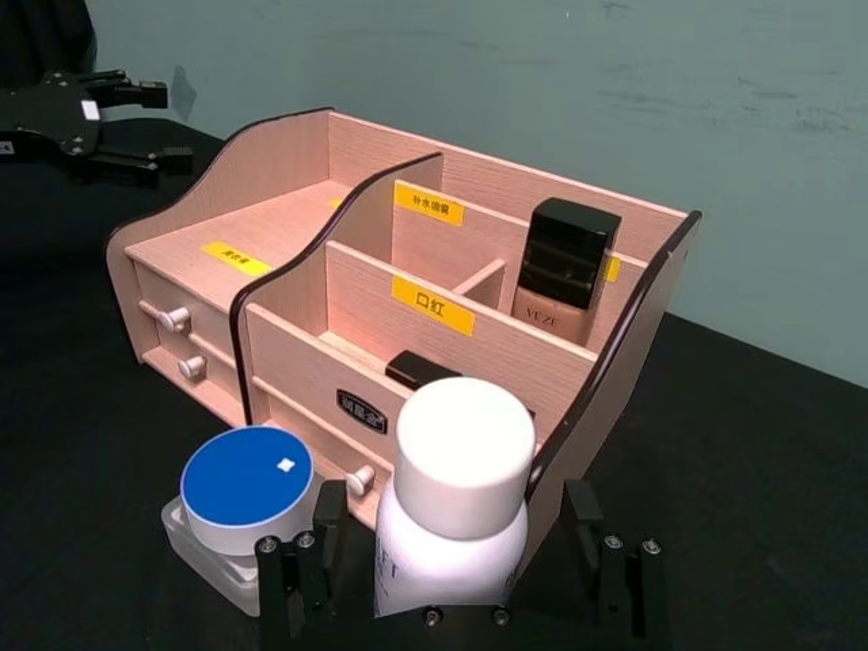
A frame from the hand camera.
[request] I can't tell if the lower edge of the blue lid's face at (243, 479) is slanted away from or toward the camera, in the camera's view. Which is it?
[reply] Toward
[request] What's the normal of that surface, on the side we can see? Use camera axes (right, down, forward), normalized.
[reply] [0.06, -0.82, -0.57]
